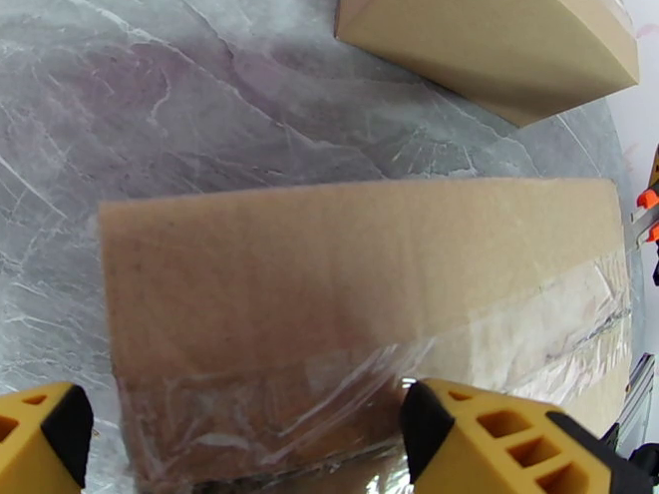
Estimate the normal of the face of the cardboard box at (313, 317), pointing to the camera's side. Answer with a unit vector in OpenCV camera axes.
(0.43, -0.10, -0.90)
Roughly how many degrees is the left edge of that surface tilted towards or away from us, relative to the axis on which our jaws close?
towards us by 15 degrees
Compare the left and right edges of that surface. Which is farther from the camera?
the right edge
